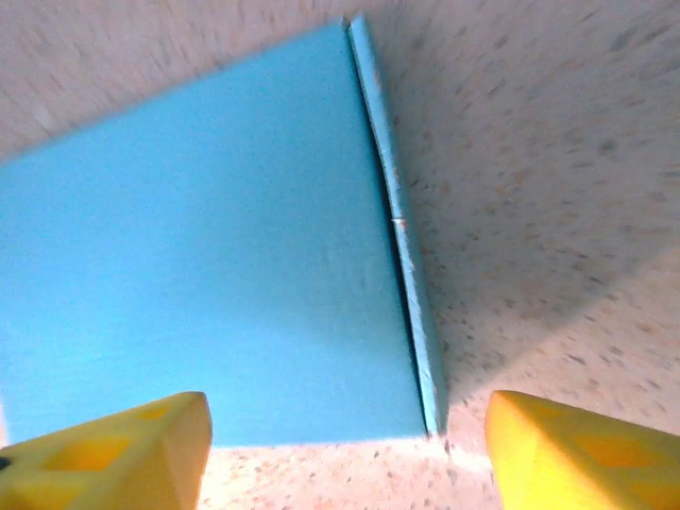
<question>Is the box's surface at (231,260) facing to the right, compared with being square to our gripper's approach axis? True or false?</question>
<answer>false</answer>
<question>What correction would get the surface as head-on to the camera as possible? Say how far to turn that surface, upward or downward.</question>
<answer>turn it up by 5 degrees</answer>
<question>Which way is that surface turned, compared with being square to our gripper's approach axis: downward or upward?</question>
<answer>up</answer>
